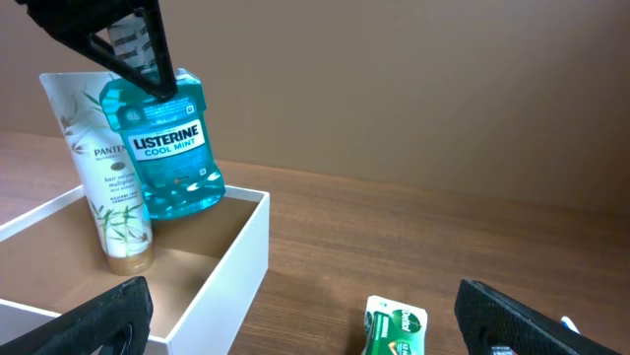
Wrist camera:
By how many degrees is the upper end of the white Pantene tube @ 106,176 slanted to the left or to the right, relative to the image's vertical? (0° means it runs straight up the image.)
Left by 20°
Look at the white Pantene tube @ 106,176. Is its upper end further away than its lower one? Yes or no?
No
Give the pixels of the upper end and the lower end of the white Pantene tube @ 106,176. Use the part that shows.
67,72 and 141,270
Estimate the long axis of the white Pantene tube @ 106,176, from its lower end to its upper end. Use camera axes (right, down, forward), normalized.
x=-0.04, y=-0.89, z=-0.45
